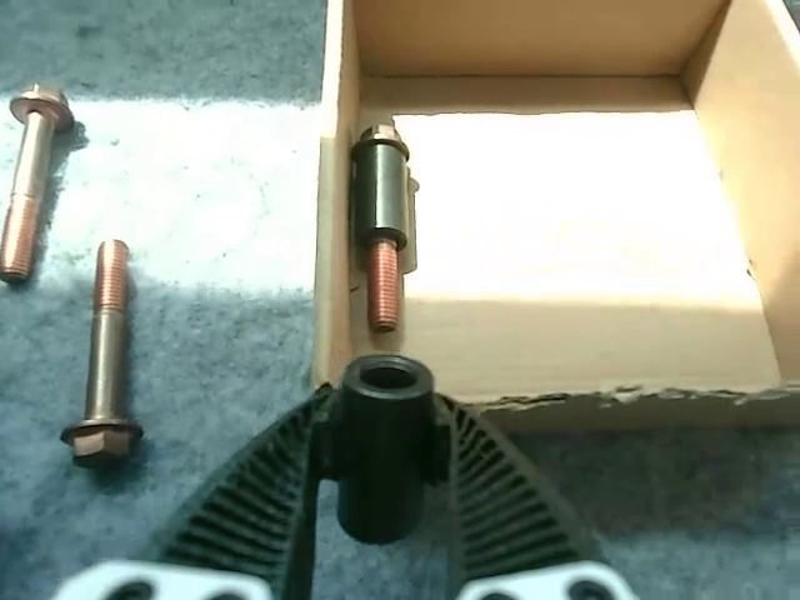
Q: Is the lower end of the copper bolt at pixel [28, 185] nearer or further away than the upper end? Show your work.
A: Ends: lower [8, 283]; upper [49, 87]
Axis, upper to lower (right, down, forward): (0.06, 0.93, -0.36)
Result: Nearer.
